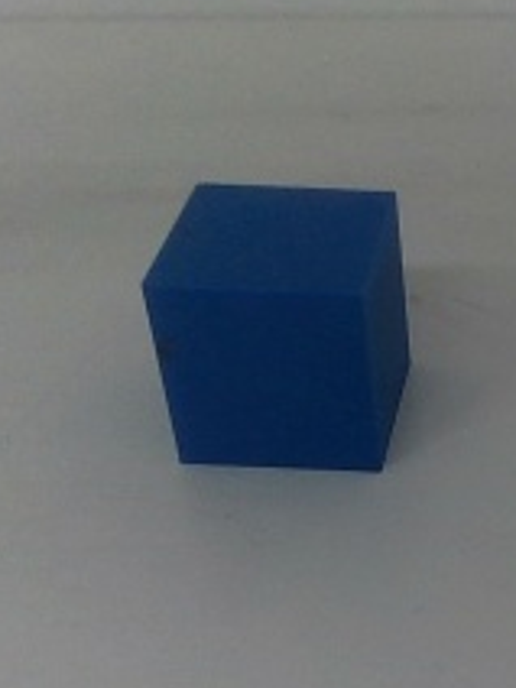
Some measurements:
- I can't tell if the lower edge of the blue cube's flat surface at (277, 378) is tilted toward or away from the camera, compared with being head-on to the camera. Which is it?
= Away
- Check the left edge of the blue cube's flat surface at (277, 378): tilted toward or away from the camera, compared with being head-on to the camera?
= Away
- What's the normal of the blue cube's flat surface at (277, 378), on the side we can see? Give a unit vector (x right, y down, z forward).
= [-0.18, 0.58, -0.79]
